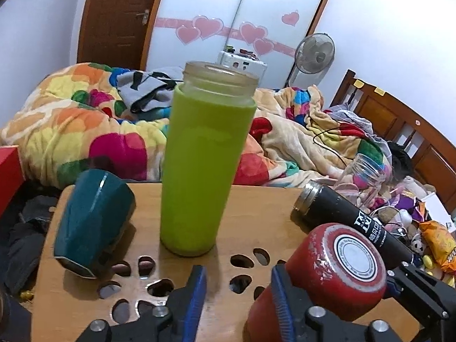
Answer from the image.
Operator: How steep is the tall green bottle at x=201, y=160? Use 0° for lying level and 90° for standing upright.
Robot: 88 degrees.
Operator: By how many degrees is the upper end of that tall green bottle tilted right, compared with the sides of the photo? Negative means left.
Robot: 13
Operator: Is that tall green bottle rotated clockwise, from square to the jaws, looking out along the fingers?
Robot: Yes.
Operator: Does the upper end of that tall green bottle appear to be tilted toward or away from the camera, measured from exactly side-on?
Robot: Toward.
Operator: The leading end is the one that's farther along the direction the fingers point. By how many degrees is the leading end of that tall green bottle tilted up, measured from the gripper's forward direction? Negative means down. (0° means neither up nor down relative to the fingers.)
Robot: -62
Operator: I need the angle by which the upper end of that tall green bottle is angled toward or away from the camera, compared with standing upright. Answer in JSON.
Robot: {"direction": "away", "degrees": 1}
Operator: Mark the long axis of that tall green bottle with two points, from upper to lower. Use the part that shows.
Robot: x=226, y=66 and x=183, y=255
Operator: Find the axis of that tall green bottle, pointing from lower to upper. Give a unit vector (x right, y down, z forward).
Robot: x=0.25, y=-0.82, z=-0.52
